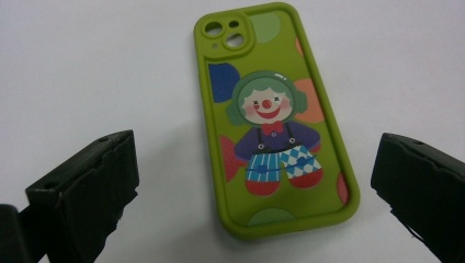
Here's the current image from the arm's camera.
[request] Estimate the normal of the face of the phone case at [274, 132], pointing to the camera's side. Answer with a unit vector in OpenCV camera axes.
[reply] x=-0.07, y=-0.33, z=-0.94
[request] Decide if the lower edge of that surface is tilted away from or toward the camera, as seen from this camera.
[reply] toward the camera
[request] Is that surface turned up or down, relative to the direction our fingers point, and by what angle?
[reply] up by 37°
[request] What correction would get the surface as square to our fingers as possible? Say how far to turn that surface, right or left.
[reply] turn it right by 5°
